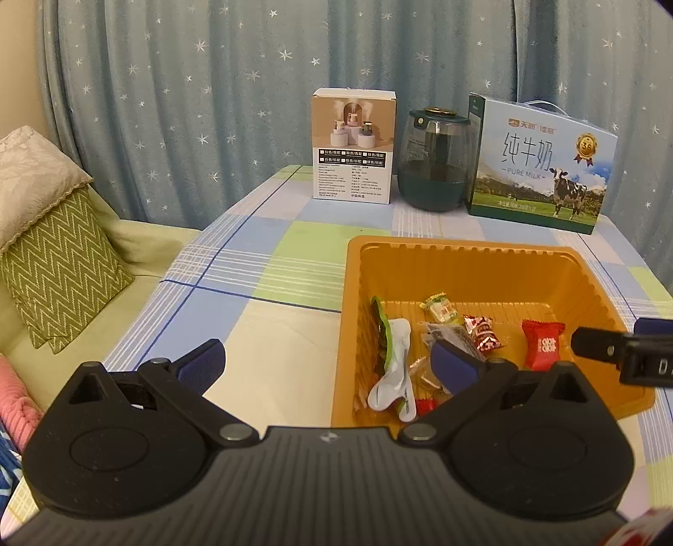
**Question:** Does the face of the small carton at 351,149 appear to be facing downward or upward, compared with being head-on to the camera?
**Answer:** Down

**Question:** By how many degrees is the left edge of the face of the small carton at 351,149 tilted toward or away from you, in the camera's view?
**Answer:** Away by 6°

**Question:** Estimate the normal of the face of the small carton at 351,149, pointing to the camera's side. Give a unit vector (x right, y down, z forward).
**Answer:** (-0.15, 0.57, -0.80)

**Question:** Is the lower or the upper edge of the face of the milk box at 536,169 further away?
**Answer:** Lower

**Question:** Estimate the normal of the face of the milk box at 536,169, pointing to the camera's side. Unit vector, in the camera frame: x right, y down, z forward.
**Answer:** (-0.20, 0.57, -0.80)

